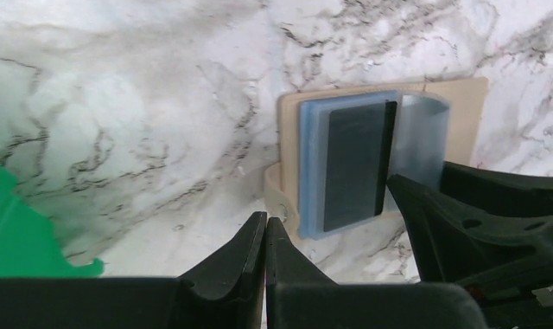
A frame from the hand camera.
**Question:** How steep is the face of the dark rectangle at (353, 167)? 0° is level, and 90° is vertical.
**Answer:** 1 degree

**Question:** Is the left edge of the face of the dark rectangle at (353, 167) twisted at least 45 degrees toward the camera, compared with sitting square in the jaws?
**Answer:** no

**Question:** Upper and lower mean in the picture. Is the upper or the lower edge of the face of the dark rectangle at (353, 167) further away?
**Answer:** the lower edge

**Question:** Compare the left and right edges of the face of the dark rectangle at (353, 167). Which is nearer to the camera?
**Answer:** the left edge

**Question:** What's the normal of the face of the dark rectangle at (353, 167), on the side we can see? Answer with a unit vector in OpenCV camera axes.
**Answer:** x=0.40, y=0.35, z=-0.85

